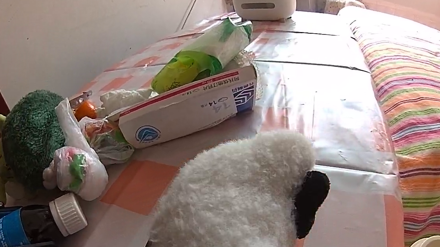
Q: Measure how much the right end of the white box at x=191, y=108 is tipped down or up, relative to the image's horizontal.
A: 20 degrees up.
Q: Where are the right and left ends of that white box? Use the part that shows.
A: x=260, y=85 and x=122, y=135
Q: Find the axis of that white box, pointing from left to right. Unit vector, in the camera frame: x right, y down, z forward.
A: x=0.94, y=-0.32, z=-0.06
